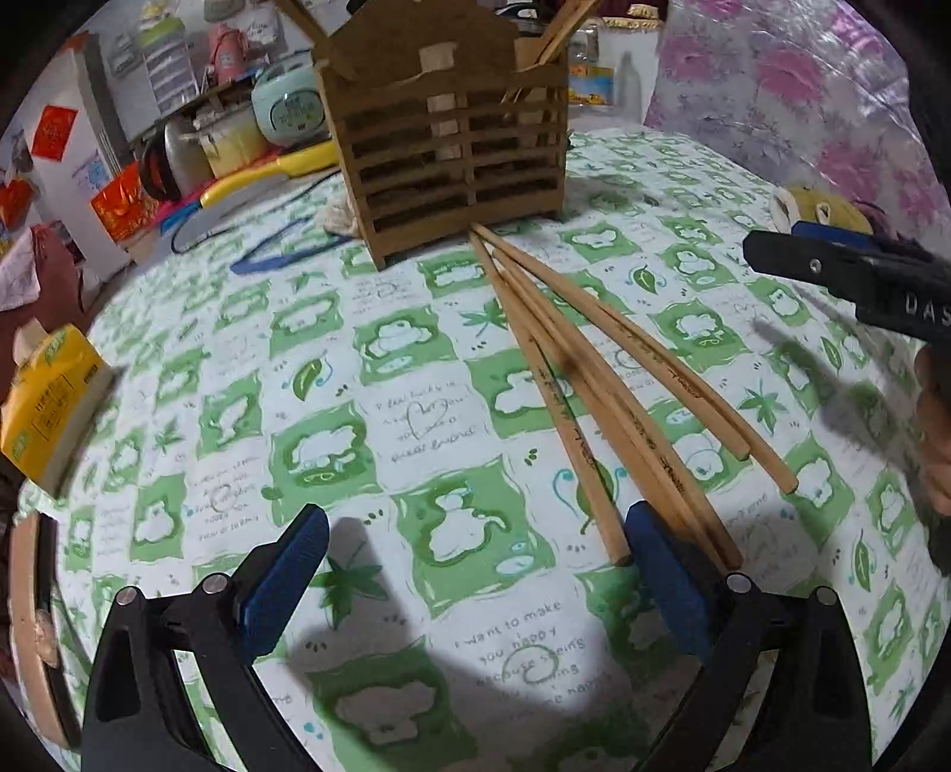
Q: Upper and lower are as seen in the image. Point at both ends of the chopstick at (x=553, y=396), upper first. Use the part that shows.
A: (x=471, y=232) and (x=624, y=565)
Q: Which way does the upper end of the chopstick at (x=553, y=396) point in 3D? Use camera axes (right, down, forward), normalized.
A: x=-0.24, y=-0.75, z=0.62
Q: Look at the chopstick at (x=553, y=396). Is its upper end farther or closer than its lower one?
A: Farther.
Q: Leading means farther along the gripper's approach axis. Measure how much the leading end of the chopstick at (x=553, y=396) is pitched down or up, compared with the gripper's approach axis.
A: 38 degrees up.
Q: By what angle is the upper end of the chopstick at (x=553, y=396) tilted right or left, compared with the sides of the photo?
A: 25 degrees left.
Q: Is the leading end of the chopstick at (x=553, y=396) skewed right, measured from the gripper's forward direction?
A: No.
